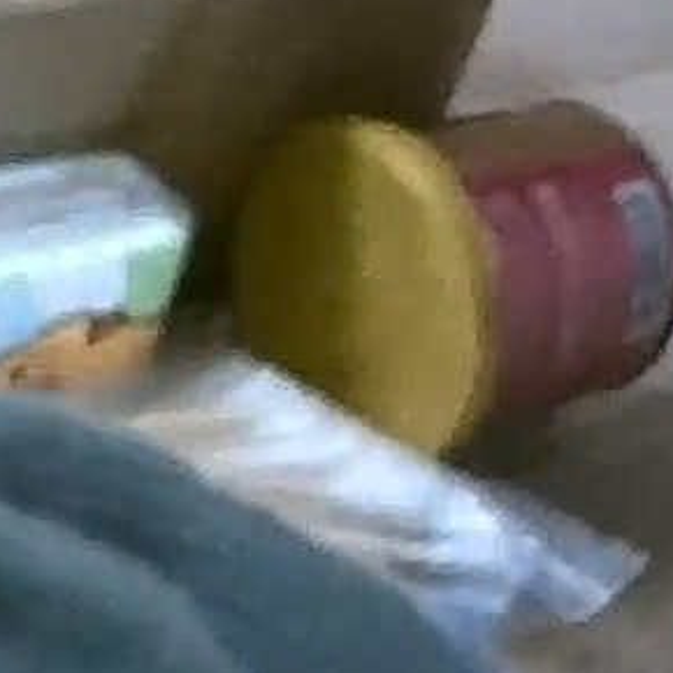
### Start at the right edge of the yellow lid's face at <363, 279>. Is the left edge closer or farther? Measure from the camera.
farther

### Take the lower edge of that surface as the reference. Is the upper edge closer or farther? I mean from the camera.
closer

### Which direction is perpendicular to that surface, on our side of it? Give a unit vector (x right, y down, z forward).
(-0.70, 0.15, -0.70)

